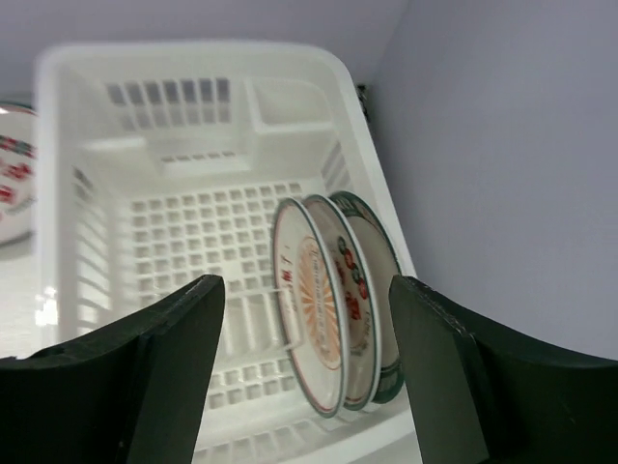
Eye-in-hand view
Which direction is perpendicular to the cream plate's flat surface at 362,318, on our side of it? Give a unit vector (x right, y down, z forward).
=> (-0.73, 0.12, -0.67)
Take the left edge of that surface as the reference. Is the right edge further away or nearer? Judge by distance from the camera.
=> nearer
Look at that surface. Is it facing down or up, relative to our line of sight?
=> down
